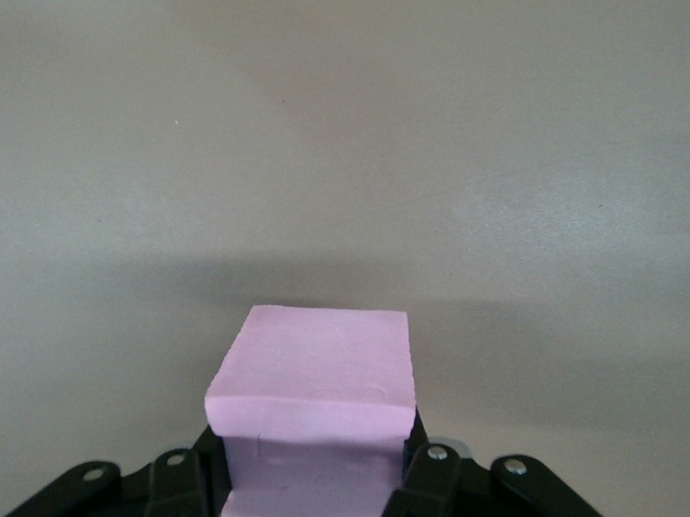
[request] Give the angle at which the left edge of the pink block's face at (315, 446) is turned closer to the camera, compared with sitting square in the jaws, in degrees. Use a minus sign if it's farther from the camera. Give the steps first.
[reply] Normal (right, down, forward): [-0.07, 0.30, -0.95]
Line between the fingertips: [1.00, -0.01, 0.00]
Result: -4
